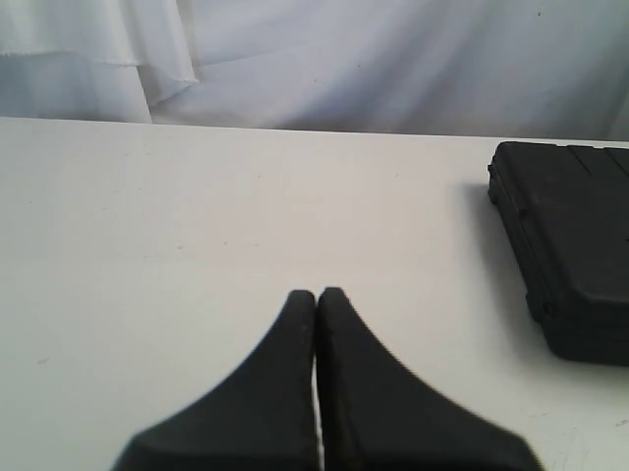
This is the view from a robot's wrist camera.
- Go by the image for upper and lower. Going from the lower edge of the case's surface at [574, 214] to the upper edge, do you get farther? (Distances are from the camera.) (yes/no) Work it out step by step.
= Normal (right, down, forward): [0.03, -0.81, -0.58]
Result: Yes
